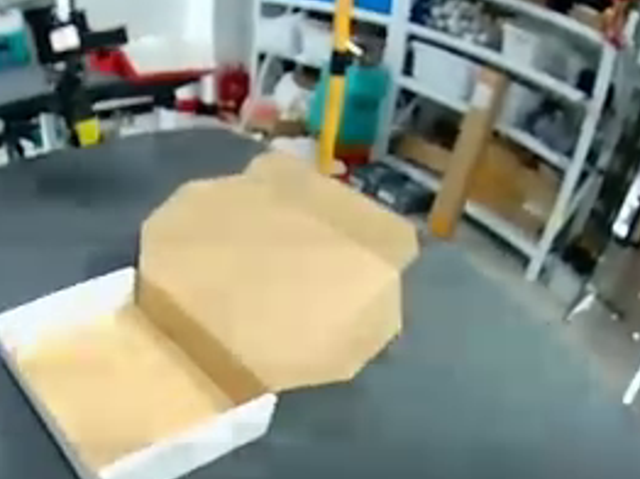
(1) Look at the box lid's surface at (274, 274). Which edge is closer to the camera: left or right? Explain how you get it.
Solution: Normal (right, down, forward): (-0.19, -0.61, -0.77)
Result: right
